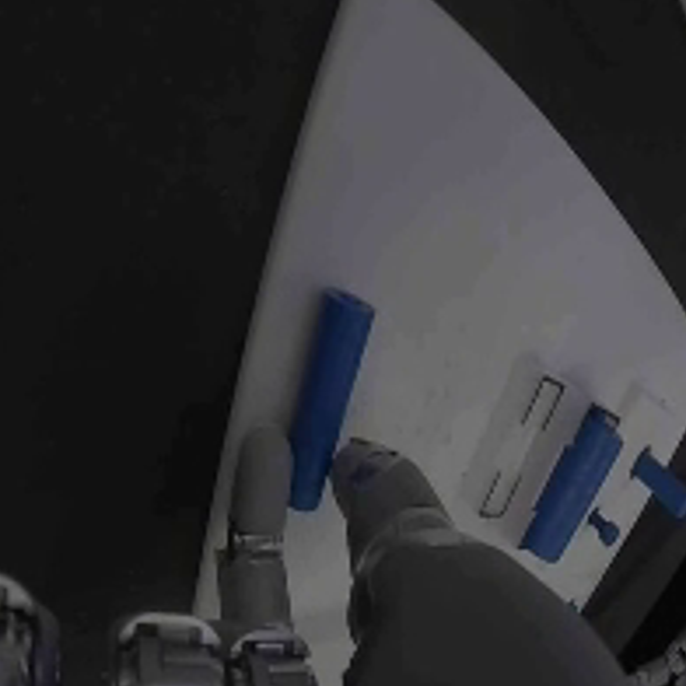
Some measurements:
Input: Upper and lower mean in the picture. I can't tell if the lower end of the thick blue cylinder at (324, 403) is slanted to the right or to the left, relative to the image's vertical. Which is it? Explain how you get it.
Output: Ends: lower (298, 510); upper (352, 295)
Result: Left.
